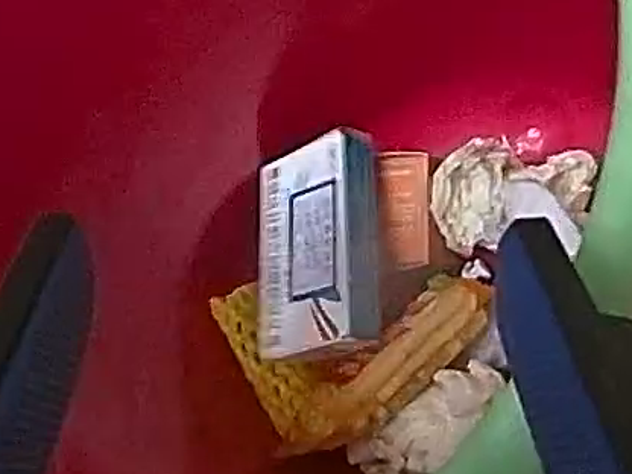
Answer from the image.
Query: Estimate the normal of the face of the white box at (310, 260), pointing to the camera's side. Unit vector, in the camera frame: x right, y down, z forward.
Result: (-0.50, -0.25, -0.83)
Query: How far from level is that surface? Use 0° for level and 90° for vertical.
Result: 5 degrees.
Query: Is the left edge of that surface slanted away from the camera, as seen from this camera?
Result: Yes.
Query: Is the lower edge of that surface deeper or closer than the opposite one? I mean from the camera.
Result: Closer.
